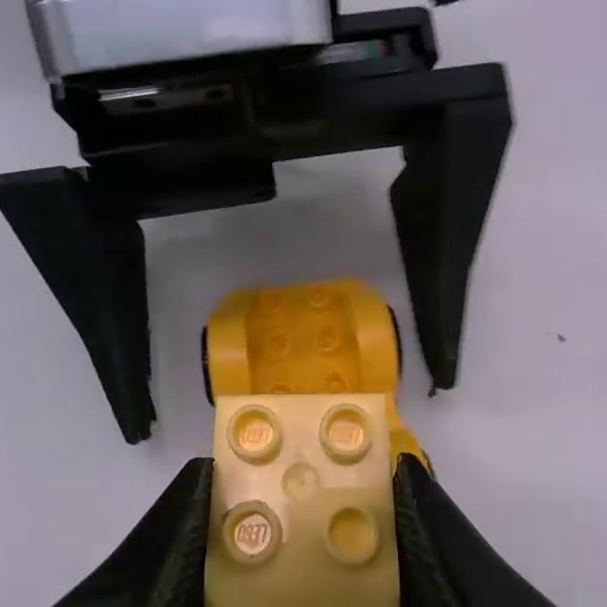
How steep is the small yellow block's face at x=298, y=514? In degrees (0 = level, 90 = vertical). 6 degrees
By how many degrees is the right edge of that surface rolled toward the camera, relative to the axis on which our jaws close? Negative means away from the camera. -3
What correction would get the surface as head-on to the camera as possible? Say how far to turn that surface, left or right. turn it left by 1 degree
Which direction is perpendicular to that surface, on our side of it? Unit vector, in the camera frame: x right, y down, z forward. x=0.03, y=-0.43, z=-0.90
